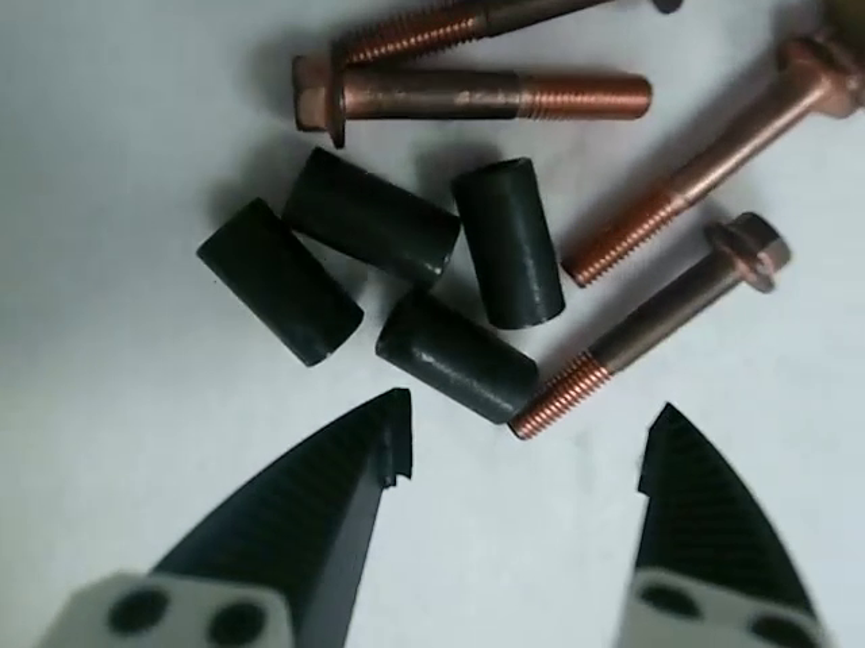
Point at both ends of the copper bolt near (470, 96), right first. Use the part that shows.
(651, 97) and (293, 95)
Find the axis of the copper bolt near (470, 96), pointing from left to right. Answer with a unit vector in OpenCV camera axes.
[0.99, -0.06, 0.15]
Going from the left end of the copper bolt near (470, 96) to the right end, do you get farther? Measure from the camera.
Yes
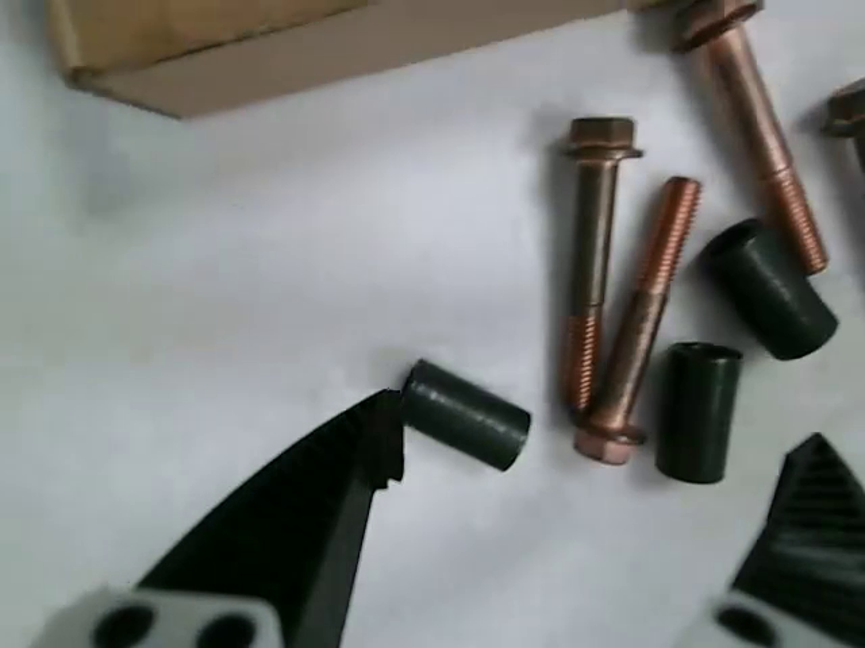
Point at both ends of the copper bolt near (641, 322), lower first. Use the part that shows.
(596, 459) and (688, 179)
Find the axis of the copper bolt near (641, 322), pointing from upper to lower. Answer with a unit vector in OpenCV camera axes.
[-0.28, 0.96, 0.08]
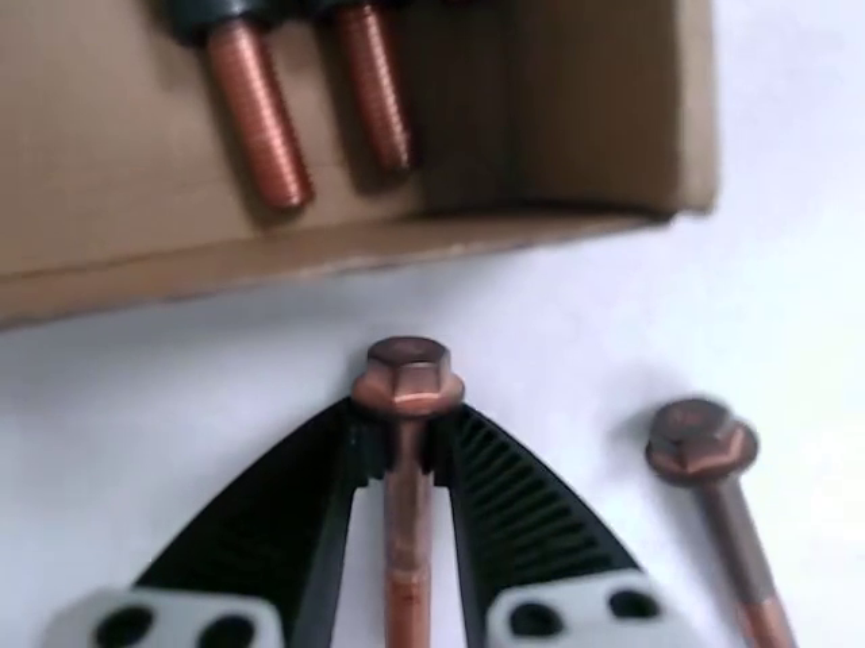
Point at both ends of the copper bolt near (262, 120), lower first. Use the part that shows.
(296, 208) and (224, 22)
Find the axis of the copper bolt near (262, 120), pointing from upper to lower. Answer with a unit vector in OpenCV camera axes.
[0.30, 0.90, 0.30]
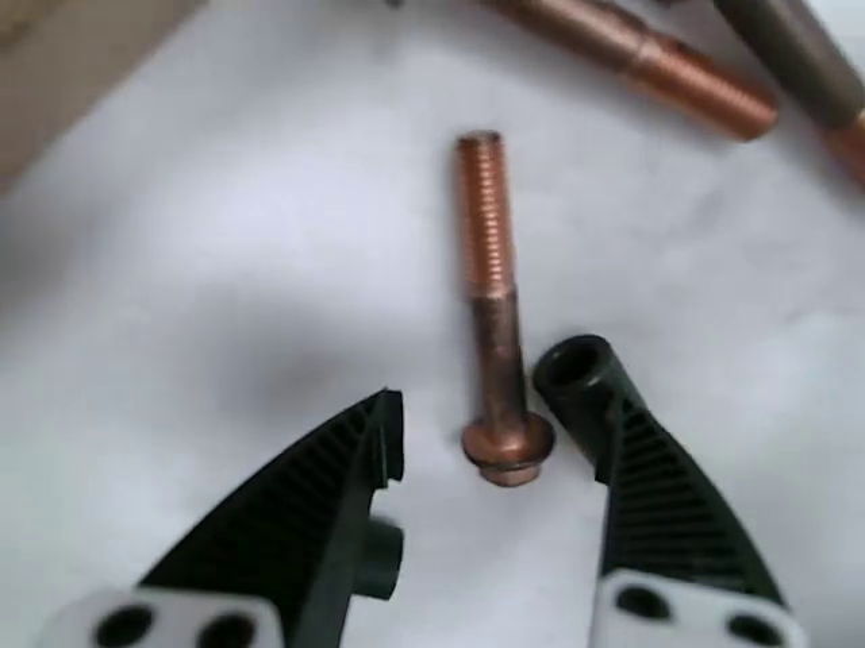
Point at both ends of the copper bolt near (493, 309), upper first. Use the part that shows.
(475, 131) and (512, 486)
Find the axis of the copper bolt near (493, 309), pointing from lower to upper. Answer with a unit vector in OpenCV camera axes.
[-0.13, -0.91, -0.38]
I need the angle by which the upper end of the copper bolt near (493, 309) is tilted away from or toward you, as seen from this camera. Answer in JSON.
{"direction": "toward", "degrees": 24}
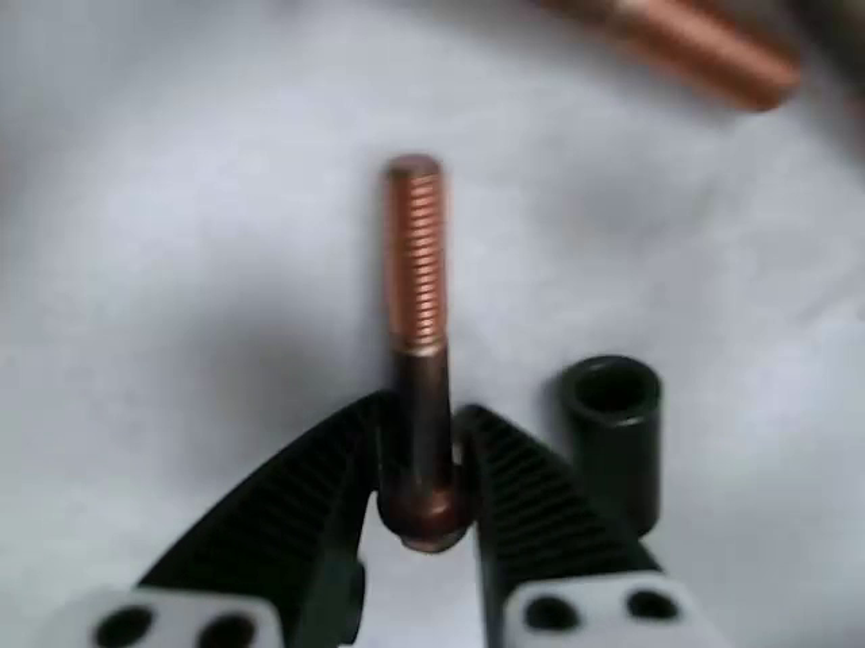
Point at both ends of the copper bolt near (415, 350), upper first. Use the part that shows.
(413, 155) and (418, 552)
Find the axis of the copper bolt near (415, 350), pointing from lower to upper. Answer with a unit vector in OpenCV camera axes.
[0.00, -0.88, -0.47]
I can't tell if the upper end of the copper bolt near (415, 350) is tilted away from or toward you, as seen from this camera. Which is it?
Toward
